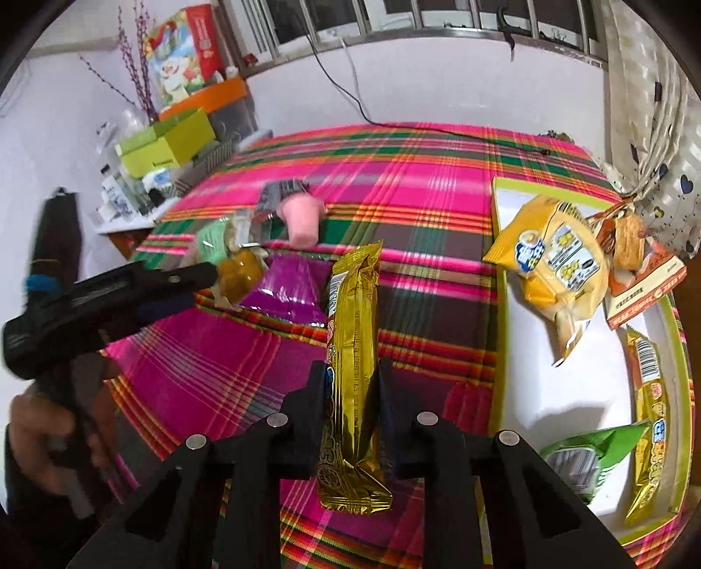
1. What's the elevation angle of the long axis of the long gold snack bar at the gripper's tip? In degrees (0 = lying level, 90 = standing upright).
5°
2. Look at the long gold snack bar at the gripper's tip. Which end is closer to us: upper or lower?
lower
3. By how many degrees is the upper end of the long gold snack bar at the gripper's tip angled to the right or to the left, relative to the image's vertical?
right by 2°
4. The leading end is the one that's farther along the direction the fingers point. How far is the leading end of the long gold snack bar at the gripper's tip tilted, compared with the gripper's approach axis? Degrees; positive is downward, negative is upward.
-42
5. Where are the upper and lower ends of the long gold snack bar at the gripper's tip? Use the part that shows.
(356, 241) and (346, 513)
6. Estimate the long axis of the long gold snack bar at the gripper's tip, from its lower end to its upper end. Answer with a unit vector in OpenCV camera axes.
[0.04, -0.81, 0.59]
